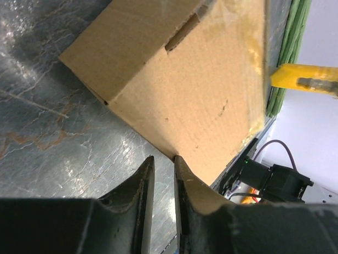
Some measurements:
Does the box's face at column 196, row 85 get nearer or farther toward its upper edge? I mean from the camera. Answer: nearer
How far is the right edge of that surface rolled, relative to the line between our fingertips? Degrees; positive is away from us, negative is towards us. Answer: 40
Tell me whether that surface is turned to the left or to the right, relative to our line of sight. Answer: right
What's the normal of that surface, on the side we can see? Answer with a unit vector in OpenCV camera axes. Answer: [0.65, 0.50, -0.57]
